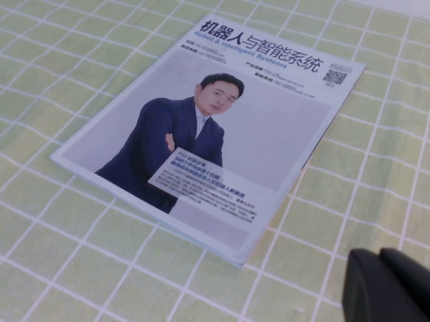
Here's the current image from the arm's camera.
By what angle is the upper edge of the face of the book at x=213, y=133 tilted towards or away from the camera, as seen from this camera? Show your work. Normal (right, down, forward): (0.00, -0.61, -0.79)
Result: Away from the camera by 41°.
